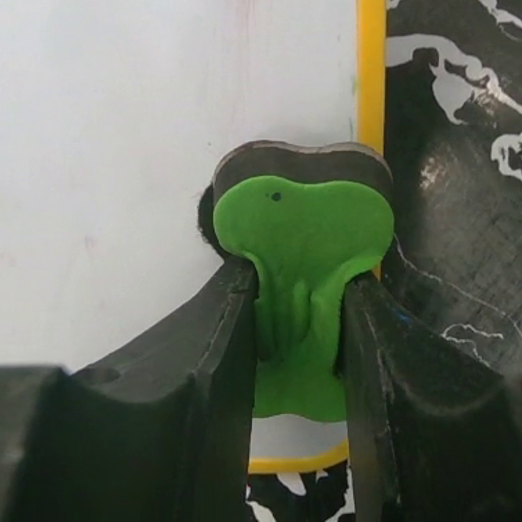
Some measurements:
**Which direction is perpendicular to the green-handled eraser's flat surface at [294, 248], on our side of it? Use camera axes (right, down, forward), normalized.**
(-0.07, 0.42, -0.90)

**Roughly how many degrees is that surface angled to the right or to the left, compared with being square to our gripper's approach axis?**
0°

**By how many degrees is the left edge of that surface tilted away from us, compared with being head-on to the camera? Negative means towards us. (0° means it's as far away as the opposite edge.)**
1

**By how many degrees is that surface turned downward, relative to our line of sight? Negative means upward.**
24

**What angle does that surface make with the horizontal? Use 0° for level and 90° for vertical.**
33°

